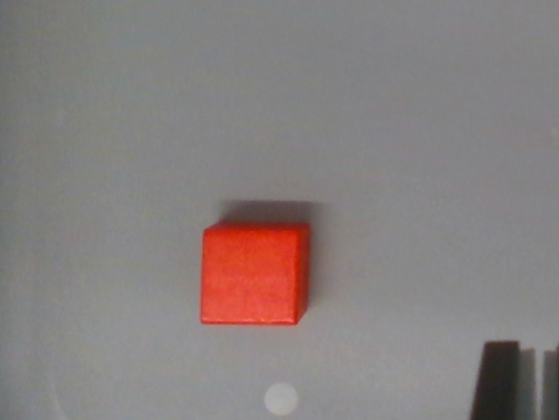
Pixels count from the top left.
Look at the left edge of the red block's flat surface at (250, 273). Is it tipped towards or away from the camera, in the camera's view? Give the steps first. Normal (right, down, forward): x=-0.25, y=0.14, z=-0.96
Result: Away.
